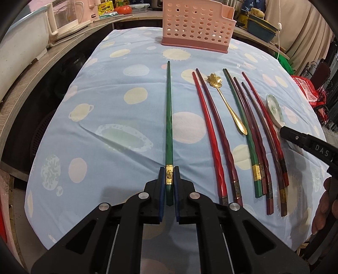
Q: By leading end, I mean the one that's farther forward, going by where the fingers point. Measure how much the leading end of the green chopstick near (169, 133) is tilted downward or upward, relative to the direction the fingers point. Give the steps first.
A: Ends: upper (168, 61); lower (169, 206)
Axis, lower to upper (right, down, forward): (-0.01, -0.86, 0.50)
Fingers: (-0.01, -0.27, 0.96)
Result: upward by 44°
